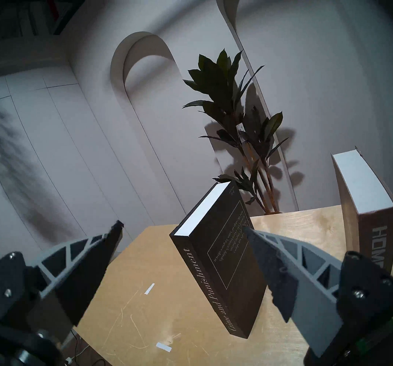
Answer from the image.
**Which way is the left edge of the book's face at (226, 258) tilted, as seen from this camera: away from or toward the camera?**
Toward

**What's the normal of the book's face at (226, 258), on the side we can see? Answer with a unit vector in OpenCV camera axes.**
x=0.76, y=-0.15, z=-0.63

